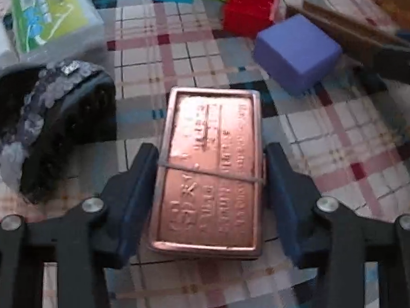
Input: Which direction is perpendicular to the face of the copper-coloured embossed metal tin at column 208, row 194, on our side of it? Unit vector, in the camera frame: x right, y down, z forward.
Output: (-0.04, -0.36, -0.93)
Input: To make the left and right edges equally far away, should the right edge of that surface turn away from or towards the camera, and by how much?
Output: turn it away from the camera by 1 degree
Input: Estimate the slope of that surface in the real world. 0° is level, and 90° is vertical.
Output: 5 degrees
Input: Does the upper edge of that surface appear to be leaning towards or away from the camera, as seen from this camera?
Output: away
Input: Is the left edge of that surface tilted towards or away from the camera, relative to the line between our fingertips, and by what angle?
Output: away by 2 degrees
